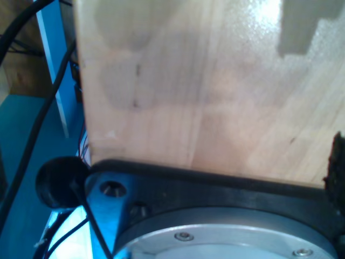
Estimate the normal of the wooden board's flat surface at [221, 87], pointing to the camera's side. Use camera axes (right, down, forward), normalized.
x=-0.08, y=0.68, z=-0.73

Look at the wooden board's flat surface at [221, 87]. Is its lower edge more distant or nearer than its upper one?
More distant

